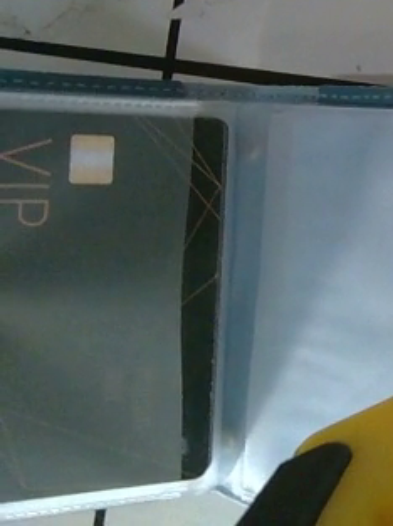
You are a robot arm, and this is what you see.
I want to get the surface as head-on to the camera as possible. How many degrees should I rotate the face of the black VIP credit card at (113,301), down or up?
turn it 13° up
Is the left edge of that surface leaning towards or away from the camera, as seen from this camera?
away
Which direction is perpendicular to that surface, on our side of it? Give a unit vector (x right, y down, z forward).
(-0.16, 0.18, -0.97)
